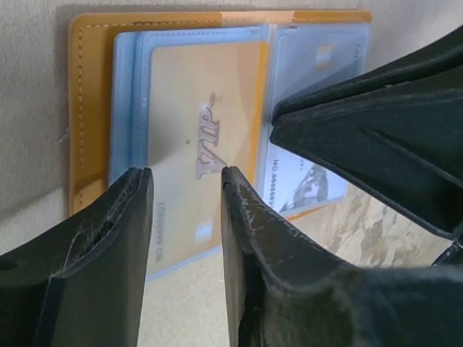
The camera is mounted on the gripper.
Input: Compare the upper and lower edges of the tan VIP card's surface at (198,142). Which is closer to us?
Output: Upper
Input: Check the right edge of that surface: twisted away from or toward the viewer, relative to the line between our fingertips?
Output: Away
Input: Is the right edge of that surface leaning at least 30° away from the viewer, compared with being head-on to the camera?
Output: Yes
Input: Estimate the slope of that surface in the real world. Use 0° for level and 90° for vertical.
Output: 0°
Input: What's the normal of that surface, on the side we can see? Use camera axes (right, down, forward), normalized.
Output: x=0.65, y=0.36, z=-0.67
